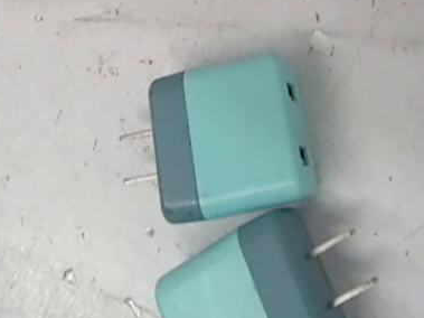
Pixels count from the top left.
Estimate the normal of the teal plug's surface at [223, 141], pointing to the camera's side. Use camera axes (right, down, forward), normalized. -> [-0.31, -0.02, -0.95]
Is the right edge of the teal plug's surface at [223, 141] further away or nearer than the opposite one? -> nearer
